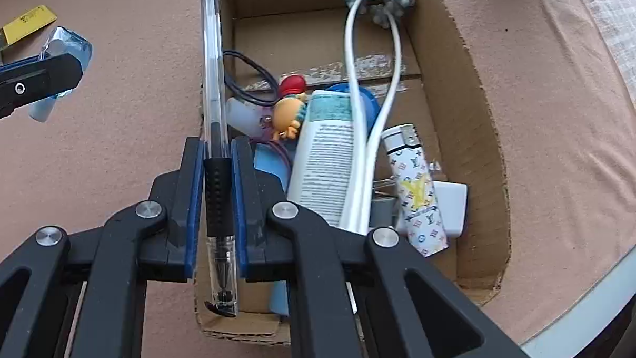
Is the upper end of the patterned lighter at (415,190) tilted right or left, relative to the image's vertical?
left
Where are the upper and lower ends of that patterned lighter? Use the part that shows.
(395,125) and (430,255)
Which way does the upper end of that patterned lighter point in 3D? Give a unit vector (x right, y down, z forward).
(-0.23, -0.95, 0.20)
